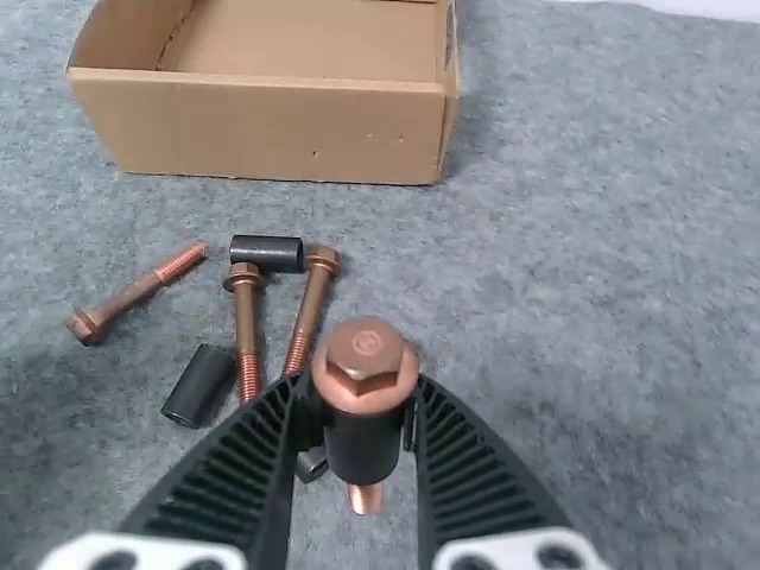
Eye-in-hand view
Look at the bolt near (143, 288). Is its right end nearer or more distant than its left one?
more distant
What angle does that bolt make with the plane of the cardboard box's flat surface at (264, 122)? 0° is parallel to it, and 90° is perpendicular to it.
51°
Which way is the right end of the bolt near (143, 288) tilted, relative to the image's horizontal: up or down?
up
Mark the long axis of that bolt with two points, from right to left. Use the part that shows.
(206, 245) and (75, 334)
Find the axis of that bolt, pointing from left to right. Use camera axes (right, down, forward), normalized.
(0.66, -0.59, 0.46)
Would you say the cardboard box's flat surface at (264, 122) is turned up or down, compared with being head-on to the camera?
down
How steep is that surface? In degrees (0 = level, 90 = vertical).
89°
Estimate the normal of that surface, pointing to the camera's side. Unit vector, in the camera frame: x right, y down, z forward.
(-0.05, 0.85, -0.52)
